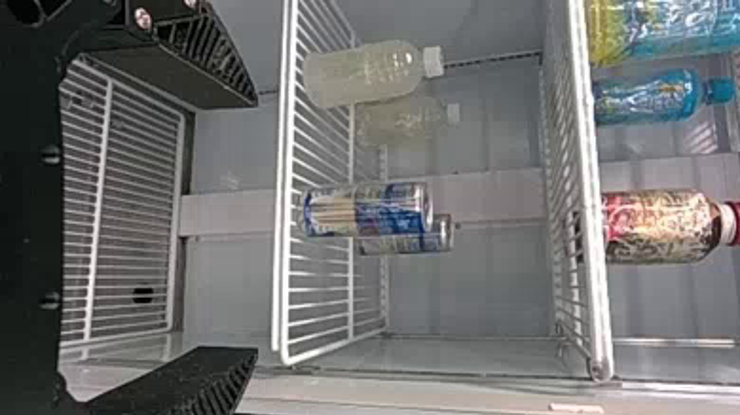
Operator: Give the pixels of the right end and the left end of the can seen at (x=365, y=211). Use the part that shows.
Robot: (x=431, y=207) and (x=298, y=215)
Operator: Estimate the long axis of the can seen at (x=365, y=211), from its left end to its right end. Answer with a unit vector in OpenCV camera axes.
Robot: (0.96, -0.06, -0.26)
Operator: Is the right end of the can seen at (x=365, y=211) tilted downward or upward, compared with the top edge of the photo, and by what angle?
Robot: Upward by 3°
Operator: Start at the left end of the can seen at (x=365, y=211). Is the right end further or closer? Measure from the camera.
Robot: Closer
